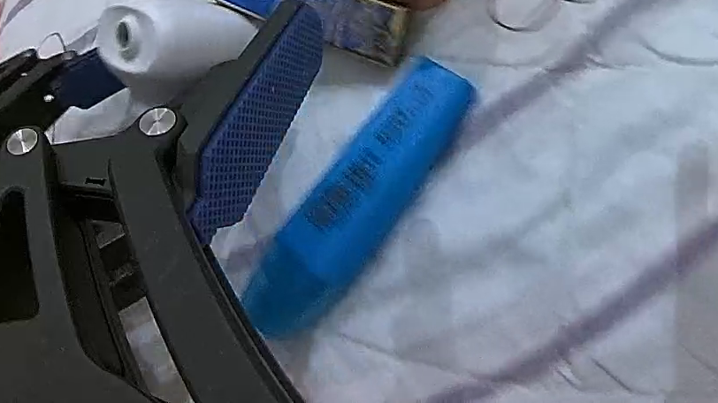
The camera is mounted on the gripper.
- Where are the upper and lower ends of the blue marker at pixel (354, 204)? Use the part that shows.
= (451, 70) and (257, 330)
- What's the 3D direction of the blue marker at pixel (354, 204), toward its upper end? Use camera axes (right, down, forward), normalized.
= [0.58, -0.81, -0.09]
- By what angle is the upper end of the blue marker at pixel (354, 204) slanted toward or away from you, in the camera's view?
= 6° toward
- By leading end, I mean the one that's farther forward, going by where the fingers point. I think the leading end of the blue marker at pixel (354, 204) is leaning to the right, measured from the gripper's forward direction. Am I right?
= yes
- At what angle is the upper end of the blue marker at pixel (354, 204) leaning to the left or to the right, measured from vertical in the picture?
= 37° right
